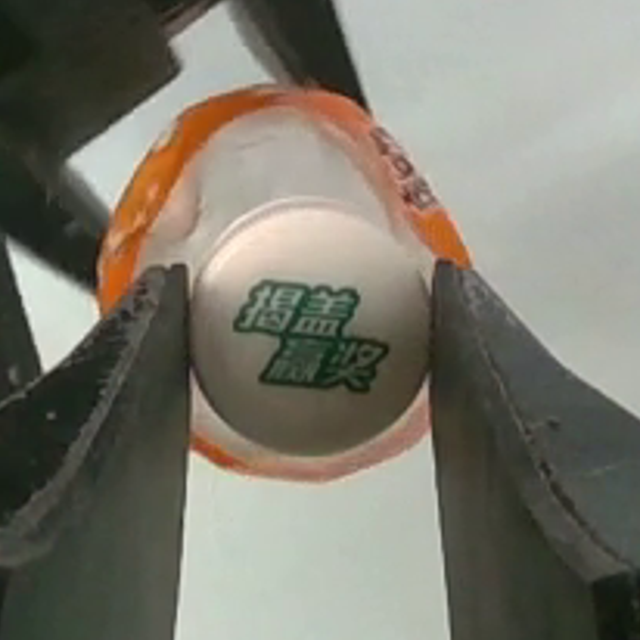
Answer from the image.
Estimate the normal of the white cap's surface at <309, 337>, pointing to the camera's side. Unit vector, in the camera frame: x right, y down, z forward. (0.08, 0.28, -0.96)
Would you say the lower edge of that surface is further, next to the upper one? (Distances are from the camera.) yes
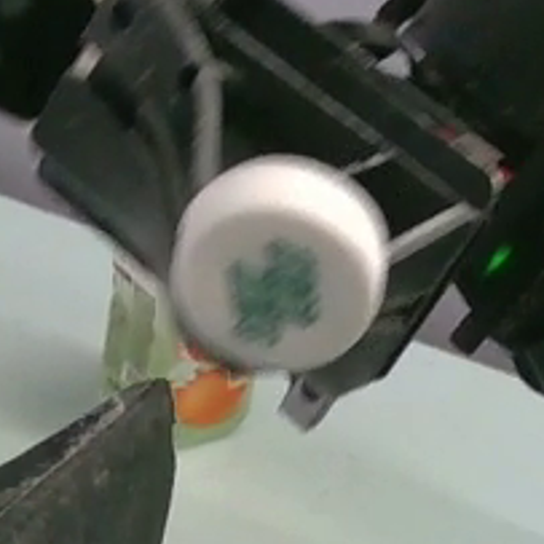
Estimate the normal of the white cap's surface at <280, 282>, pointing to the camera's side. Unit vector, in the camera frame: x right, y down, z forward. (-0.18, 0.56, -0.81)
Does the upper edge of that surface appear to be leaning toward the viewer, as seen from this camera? yes
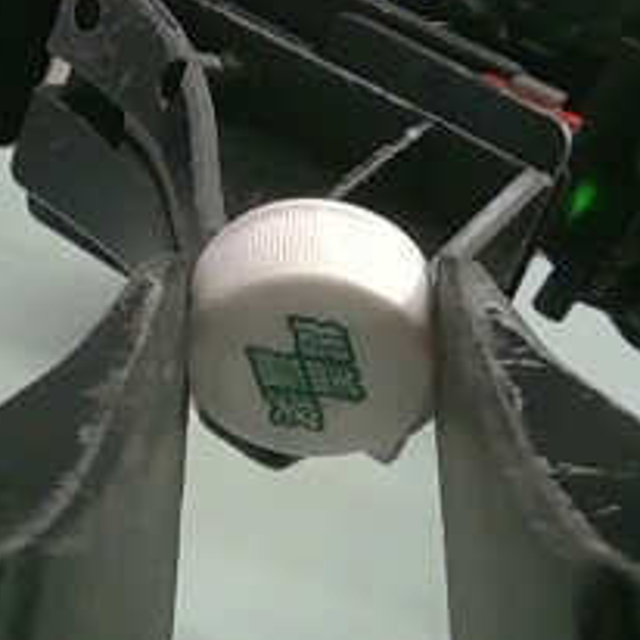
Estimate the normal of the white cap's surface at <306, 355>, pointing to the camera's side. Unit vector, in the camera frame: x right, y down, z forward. (-0.17, 0.60, -0.78)
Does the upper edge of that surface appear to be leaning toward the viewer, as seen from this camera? yes
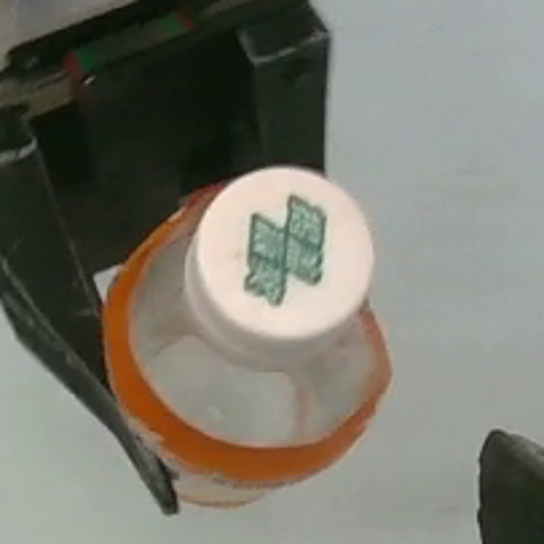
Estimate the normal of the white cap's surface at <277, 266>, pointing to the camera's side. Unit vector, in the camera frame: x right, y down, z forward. (0.17, -0.29, -0.94)
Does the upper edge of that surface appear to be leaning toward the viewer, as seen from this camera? no
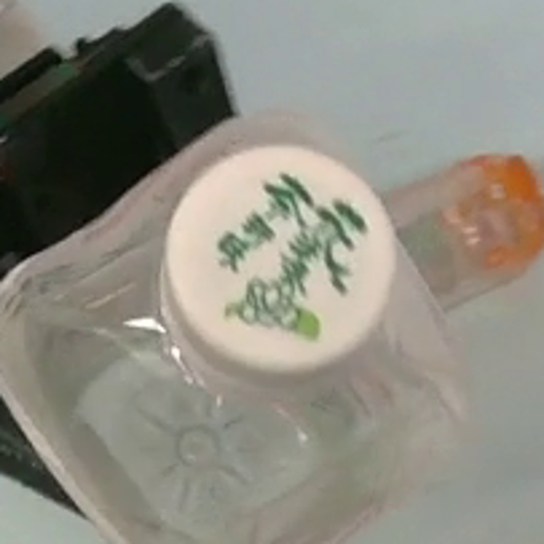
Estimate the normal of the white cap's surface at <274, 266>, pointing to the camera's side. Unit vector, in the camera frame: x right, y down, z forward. (0.12, -0.23, -0.97)
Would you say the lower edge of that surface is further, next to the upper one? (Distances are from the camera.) no
